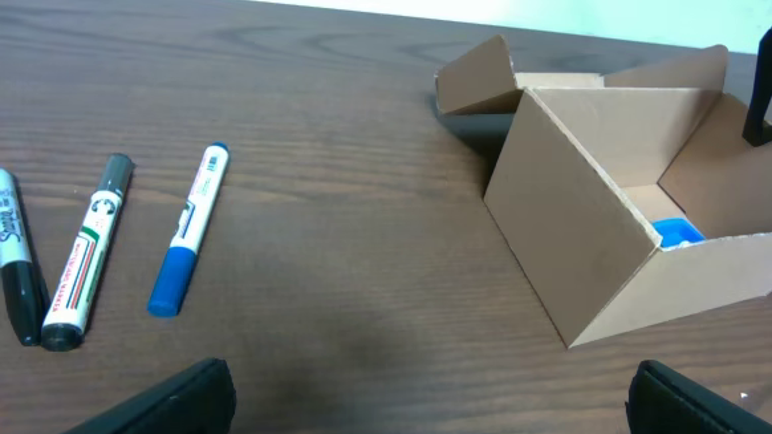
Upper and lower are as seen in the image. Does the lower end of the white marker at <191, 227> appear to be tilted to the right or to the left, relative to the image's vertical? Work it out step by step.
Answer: Ends: lower <160, 316>; upper <221, 143>
Result: Left
